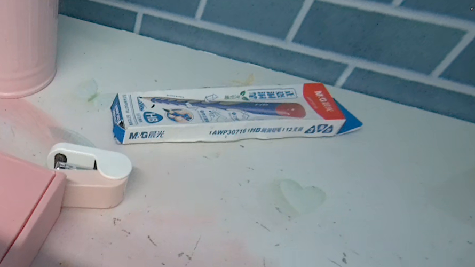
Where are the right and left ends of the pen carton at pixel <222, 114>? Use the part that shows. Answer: <366, 112> and <110, 116>
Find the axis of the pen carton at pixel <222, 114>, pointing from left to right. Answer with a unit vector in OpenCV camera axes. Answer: x=0.89, y=0.09, z=0.45
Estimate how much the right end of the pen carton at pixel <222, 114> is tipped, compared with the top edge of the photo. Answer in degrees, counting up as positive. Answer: 1
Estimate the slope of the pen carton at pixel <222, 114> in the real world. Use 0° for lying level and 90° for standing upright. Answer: 0 deg
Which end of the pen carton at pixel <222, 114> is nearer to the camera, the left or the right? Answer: left
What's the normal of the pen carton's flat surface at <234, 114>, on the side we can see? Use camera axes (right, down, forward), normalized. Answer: x=0.33, y=-0.80, z=-0.51
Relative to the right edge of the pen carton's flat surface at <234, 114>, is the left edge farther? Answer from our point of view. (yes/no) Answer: no
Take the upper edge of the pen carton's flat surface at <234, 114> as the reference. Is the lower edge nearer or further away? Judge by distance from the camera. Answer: nearer
